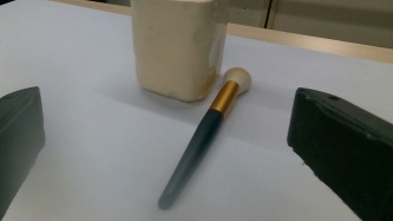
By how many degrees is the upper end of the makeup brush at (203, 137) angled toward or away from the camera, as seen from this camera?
away by 39°

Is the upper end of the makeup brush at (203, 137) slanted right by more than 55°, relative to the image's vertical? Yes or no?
no

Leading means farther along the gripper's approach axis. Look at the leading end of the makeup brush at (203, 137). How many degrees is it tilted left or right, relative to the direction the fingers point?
right by 37°

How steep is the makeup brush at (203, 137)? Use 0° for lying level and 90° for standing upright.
7°

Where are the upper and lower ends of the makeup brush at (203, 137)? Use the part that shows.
(243, 69) and (161, 208)

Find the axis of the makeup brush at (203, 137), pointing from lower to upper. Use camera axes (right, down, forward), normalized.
x=0.43, y=-0.64, z=0.64

